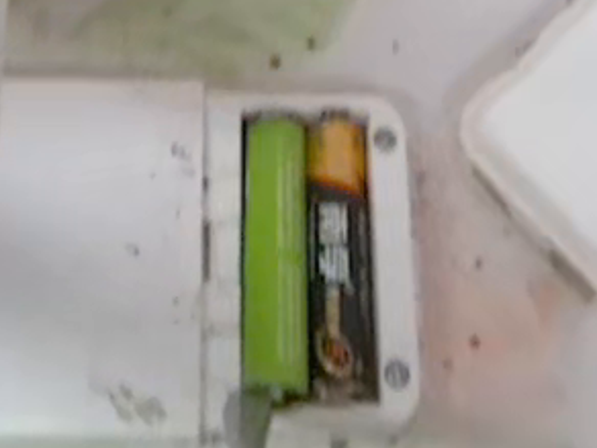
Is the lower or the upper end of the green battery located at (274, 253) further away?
The upper end
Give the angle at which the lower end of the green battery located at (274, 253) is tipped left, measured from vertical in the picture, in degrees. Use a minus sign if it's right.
-1
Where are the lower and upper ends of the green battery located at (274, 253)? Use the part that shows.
(276, 398) and (273, 115)
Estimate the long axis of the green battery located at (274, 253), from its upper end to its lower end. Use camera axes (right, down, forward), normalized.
[0.02, 0.94, -0.34]
